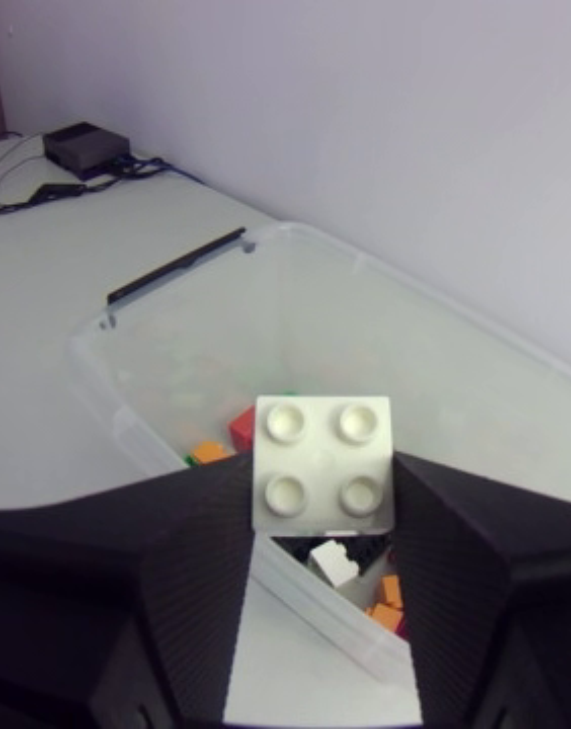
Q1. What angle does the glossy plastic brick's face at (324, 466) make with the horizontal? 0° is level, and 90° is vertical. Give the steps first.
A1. Normal (right, down, forward): [-0.07, -0.24, -0.97]
Up: [0.03, -0.69, -0.72]
Result: 30 deg

